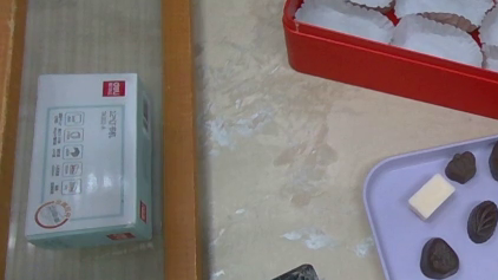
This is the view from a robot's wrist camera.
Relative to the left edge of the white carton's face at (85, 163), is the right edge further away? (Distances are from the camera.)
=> No
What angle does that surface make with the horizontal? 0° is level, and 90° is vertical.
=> 1°
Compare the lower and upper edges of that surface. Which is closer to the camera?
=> The lower edge
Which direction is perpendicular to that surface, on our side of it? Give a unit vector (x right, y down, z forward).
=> (-0.13, -0.44, -0.89)
